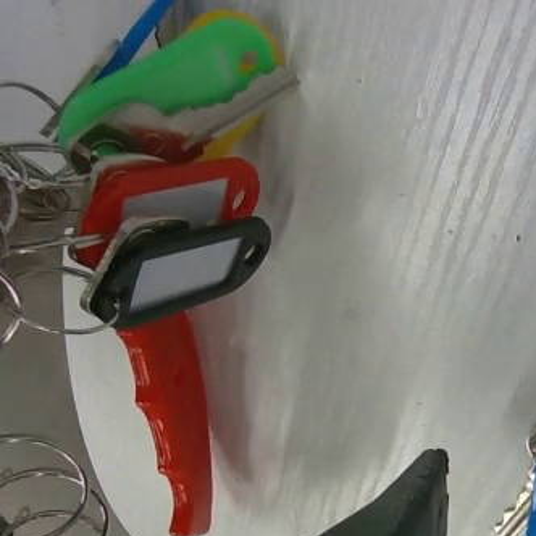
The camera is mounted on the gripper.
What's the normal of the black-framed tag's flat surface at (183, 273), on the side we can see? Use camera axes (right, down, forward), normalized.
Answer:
[0.70, 0.53, -0.49]
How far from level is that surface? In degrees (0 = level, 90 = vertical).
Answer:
84 degrees.
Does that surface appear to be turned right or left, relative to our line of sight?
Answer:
Right.
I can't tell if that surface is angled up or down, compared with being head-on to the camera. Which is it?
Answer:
Down.
